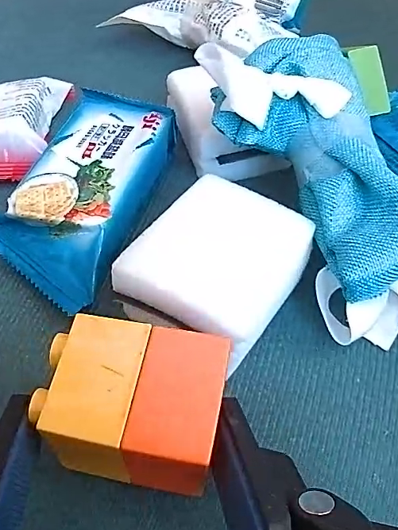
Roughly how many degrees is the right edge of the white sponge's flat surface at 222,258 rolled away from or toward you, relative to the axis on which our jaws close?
9 degrees toward
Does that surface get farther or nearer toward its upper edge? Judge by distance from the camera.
farther
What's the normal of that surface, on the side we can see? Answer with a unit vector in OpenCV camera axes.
(-0.03, -0.59, -0.81)
